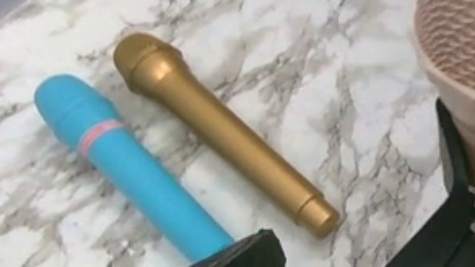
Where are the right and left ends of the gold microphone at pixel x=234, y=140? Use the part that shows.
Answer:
x=335, y=227 and x=120, y=41
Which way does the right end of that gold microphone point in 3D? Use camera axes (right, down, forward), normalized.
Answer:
x=0.63, y=0.58, z=-0.51
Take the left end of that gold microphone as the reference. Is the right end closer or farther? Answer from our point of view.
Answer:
Closer
